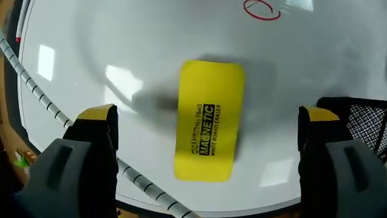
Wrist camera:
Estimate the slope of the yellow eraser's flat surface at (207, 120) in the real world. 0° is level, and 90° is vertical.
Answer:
2 deg
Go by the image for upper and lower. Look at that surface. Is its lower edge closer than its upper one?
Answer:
no
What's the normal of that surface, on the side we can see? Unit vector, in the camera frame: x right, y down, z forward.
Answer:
(-0.05, 0.27, -0.96)
